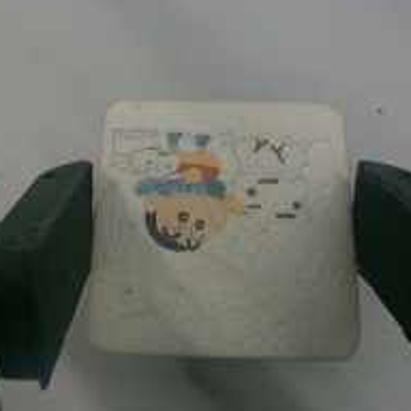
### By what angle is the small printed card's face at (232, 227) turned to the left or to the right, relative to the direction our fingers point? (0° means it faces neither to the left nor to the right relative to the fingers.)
0 degrees.

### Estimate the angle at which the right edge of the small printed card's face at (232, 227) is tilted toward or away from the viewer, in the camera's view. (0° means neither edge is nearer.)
Away by 6 degrees.

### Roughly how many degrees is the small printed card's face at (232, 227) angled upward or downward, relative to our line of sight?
Up by 8 degrees.

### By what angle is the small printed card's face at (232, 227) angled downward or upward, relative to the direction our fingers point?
Up by 33 degrees.

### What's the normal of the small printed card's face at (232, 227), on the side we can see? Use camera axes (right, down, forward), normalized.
[0.05, -0.18, -0.98]

